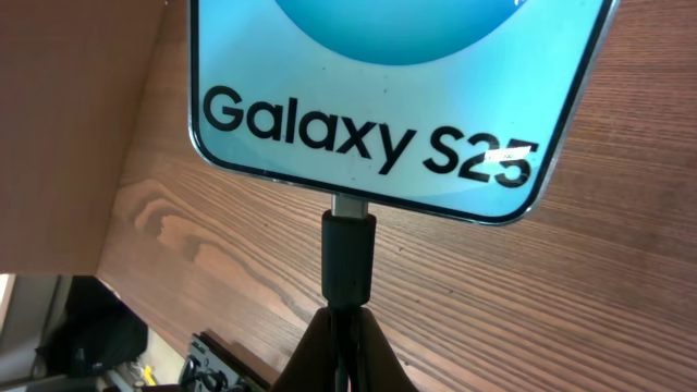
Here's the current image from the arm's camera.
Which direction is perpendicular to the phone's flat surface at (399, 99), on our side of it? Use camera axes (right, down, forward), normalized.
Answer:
[-0.17, 0.31, -0.93]
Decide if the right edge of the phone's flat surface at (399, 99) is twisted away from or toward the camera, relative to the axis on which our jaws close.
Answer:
Toward the camera
